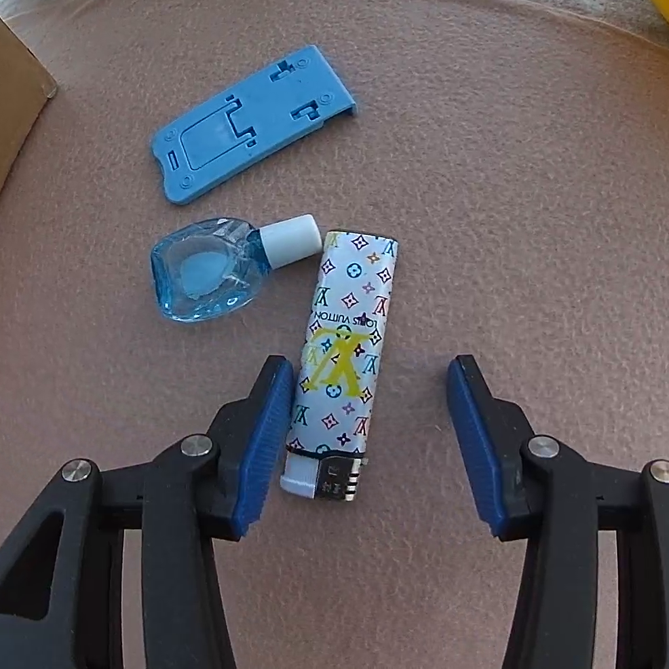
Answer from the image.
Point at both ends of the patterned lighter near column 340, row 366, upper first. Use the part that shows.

column 364, row 233 and column 317, row 499

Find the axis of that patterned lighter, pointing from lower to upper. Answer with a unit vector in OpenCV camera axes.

(0.18, -0.98, 0.07)

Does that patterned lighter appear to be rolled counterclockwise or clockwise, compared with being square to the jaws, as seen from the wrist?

Clockwise.

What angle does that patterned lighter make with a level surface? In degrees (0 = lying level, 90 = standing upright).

0°.

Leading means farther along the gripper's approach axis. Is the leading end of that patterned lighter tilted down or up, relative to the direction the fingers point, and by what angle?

60° up.

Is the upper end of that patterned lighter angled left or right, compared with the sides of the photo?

Right.

